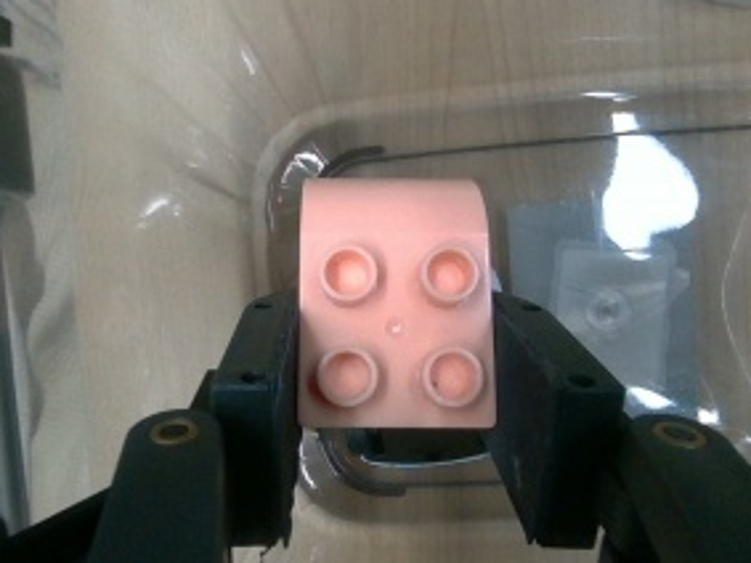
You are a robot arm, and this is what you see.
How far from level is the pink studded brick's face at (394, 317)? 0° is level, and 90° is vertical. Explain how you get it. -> Normal (right, down, forward): x=0.05, y=-0.23, z=-0.97
Up: x=0.00, y=0.01, z=-1.00
Result: 14°.
